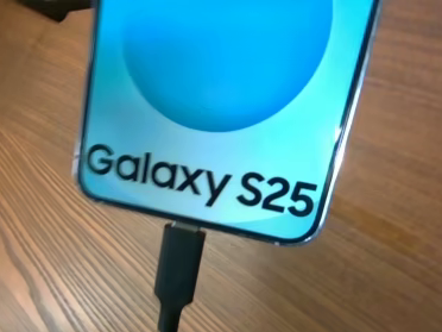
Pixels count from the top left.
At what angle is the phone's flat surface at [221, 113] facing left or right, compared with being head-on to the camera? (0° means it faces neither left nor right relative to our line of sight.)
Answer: Left by 4 deg
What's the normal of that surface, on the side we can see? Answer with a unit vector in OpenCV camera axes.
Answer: x=-0.08, y=0.09, z=-0.99
